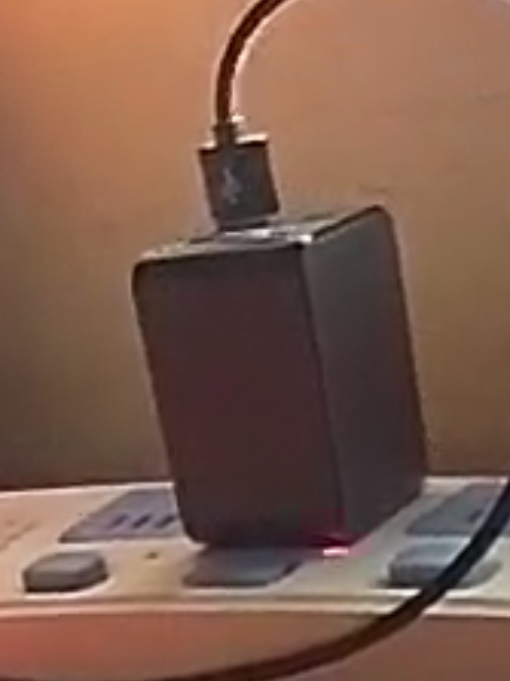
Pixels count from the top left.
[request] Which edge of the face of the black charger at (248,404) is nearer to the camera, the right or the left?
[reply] right
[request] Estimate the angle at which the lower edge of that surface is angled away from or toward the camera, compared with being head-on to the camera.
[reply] 20° away
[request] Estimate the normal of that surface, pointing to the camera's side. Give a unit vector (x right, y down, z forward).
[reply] x=-0.41, y=0.28, z=-0.87
